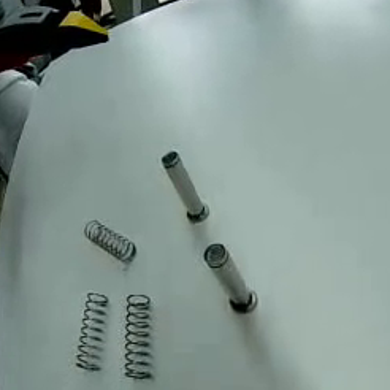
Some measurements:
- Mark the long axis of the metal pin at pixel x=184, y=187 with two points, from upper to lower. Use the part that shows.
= x=167, y=153 and x=202, y=220
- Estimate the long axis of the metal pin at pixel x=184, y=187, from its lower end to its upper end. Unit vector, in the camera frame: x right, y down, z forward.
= [-0.33, -0.62, -0.71]
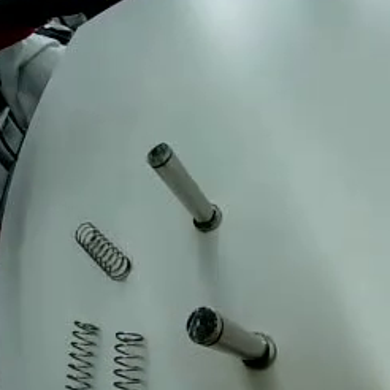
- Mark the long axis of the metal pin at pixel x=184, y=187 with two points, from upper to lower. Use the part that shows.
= x=153, y=147 and x=216, y=227
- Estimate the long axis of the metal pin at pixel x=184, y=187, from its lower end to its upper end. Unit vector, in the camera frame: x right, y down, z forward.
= [-0.43, -0.54, -0.73]
